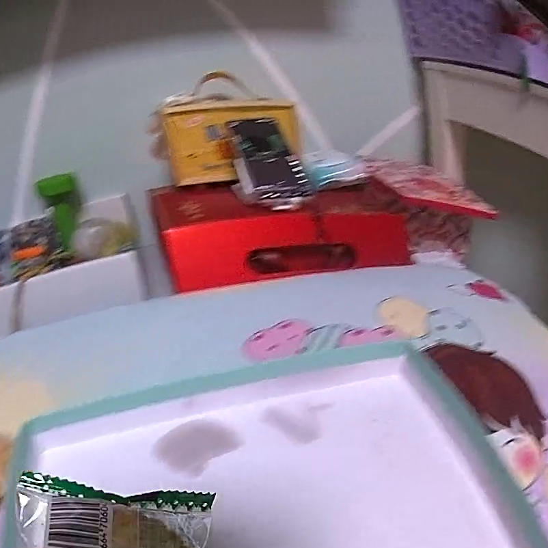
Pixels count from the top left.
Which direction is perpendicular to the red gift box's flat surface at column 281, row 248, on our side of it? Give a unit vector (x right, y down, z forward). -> (0.29, 0.04, -0.96)
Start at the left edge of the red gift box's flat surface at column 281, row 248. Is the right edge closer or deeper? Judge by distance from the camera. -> deeper
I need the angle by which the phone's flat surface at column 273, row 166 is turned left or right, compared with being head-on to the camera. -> 7 degrees right
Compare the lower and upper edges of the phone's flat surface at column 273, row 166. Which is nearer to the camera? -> lower
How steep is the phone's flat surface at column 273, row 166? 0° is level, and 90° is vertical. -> 38 degrees
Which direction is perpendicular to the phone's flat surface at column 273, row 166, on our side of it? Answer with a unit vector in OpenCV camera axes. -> (0.11, -0.46, -0.88)
